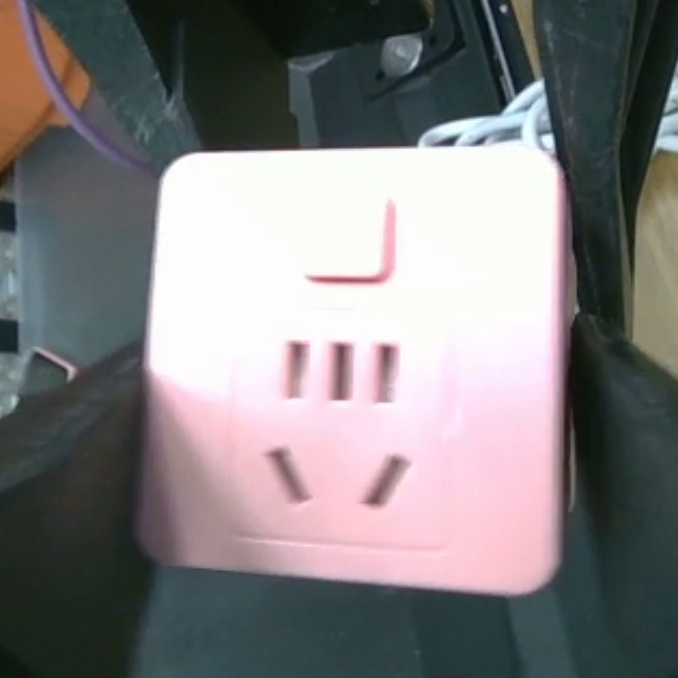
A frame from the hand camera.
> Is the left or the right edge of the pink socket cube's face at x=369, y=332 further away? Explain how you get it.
Normal (right, down, forward): x=-0.29, y=-0.09, z=-0.95
Result: The left edge
